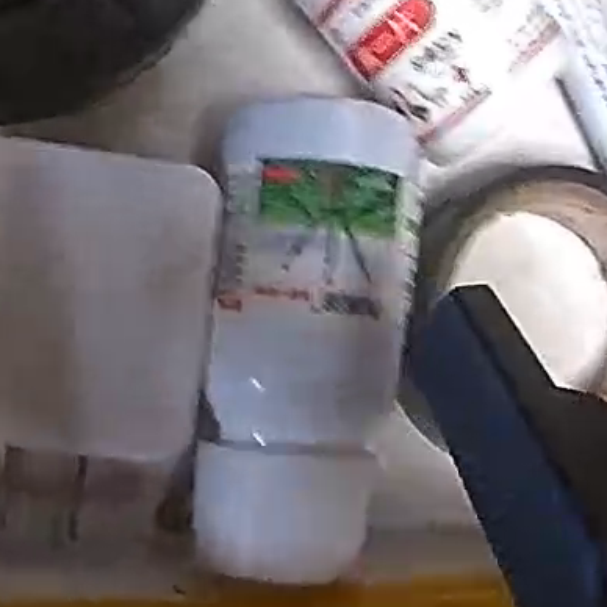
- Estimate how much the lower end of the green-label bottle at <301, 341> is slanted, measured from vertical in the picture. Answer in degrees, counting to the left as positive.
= 7
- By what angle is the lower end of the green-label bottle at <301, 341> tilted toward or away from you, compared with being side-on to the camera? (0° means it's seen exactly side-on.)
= away by 4 degrees
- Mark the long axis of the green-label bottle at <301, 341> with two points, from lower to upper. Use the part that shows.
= <267, 584> and <328, 95>
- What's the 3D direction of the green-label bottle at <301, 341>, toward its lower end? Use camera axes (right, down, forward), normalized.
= x=-0.11, y=0.99, z=0.03
